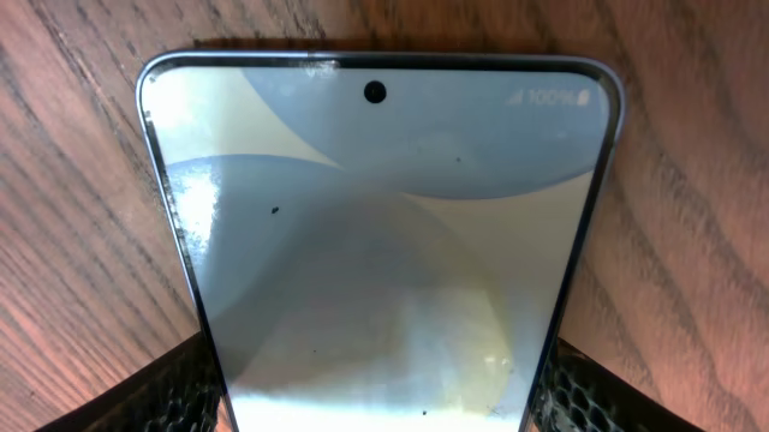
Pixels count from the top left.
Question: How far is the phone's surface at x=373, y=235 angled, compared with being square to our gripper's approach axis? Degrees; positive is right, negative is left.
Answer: -1

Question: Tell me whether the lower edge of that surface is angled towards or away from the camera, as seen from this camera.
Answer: away

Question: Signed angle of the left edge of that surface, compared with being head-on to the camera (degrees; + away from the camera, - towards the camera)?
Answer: 3

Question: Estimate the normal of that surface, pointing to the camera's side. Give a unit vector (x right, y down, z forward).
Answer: (-0.02, 0.42, -0.91)

